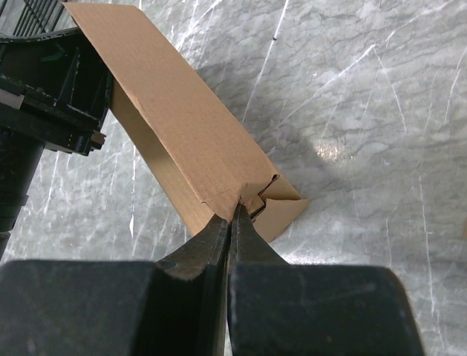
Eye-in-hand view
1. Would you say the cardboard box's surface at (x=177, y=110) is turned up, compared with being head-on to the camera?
yes
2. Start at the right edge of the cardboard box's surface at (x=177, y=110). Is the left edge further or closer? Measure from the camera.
closer
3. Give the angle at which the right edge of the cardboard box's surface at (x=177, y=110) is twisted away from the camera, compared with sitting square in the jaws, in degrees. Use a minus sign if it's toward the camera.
21
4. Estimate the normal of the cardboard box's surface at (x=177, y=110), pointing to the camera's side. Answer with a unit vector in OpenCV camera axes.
[0.32, -0.59, -0.74]
